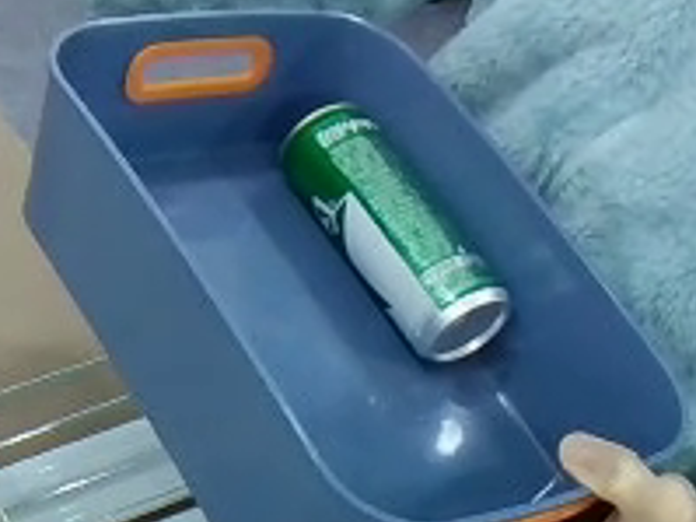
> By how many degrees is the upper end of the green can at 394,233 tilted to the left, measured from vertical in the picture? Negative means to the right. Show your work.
Ends: upper 301,122; lower 484,347
Result: 39
